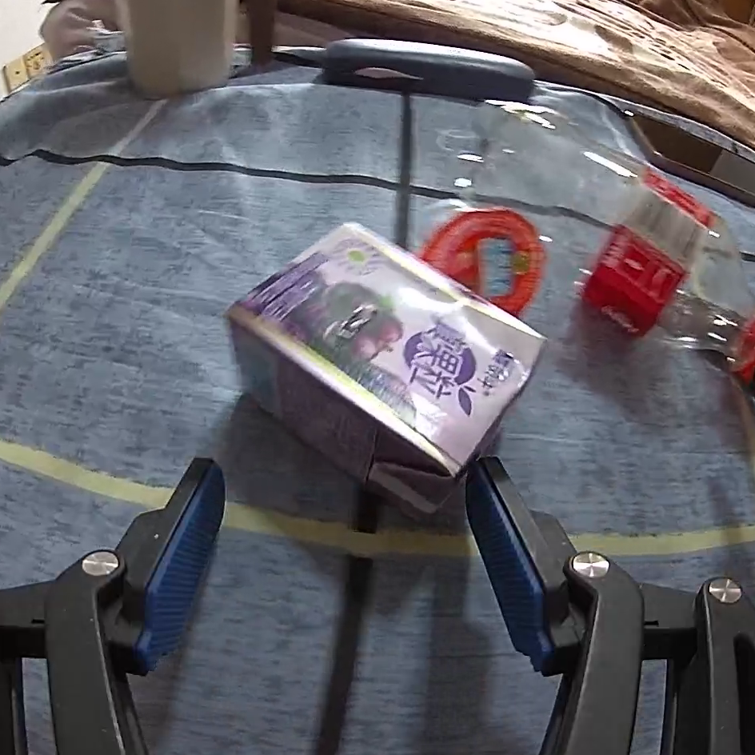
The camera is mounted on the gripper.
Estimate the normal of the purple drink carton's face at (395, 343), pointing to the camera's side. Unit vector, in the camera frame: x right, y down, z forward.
x=0.11, y=-0.53, z=-0.84

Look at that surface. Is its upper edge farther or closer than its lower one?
Farther

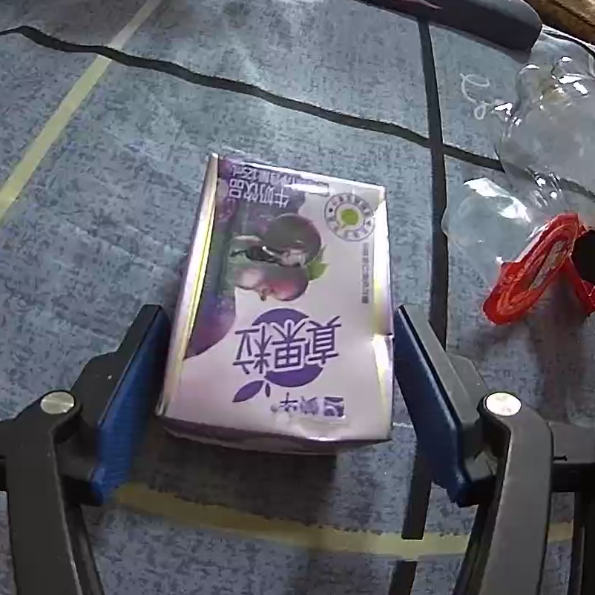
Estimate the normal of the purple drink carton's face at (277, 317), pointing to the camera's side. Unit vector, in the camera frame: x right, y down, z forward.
x=0.21, y=-0.36, z=-0.91

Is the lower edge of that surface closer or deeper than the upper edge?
Closer

